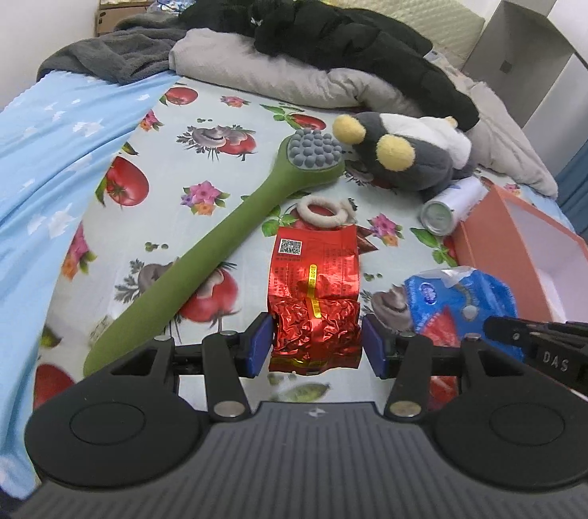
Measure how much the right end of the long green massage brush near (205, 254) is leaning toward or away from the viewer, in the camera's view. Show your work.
Ends: right (336, 140); left (90, 380)
Axis, left to right (right, down, forward): x=0.49, y=-0.62, z=0.61
Result: 39 degrees away from the viewer.
